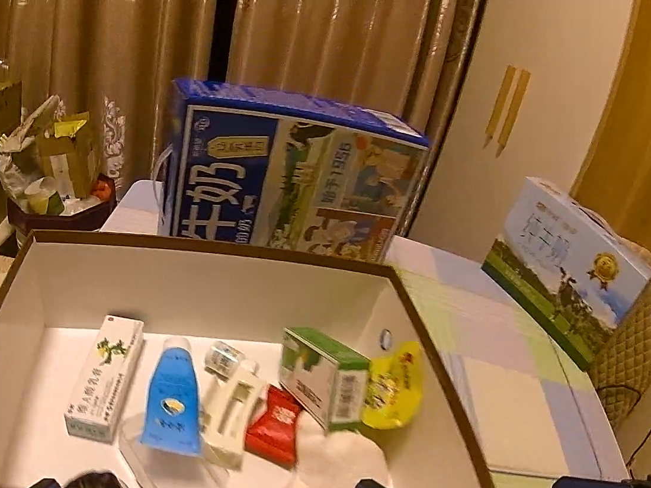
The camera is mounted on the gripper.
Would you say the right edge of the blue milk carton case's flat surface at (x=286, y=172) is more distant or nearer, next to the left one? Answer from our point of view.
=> more distant
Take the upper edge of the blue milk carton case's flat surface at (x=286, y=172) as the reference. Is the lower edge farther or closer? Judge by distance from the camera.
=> farther
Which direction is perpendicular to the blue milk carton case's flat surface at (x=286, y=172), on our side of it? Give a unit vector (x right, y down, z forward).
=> (0.35, 0.56, -0.75)
